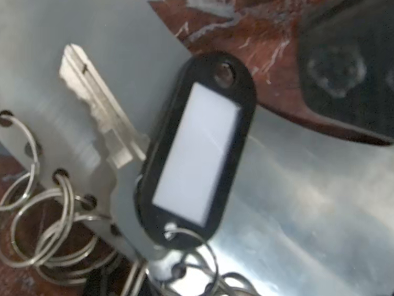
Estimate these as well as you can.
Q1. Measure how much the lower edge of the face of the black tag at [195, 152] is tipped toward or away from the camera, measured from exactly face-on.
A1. 4° away

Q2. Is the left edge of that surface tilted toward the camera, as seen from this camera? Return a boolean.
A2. true

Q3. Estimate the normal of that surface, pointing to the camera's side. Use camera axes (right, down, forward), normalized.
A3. [0.36, 0.06, -0.93]

